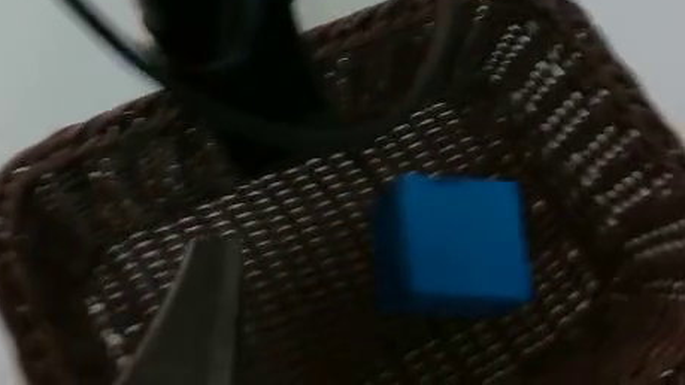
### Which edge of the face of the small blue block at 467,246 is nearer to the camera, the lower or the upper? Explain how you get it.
Normal (right, down, forward): x=0.26, y=-0.34, z=-0.90
Result: lower

